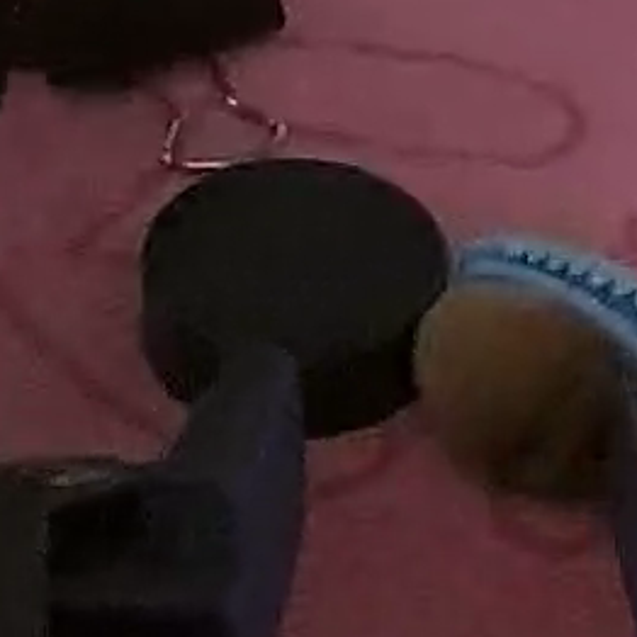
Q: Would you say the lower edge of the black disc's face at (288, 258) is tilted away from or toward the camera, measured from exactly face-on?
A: toward
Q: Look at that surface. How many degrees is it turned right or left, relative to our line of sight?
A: 2° left
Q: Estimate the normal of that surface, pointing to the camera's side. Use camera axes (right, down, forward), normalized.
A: [-0.02, -0.74, -0.68]
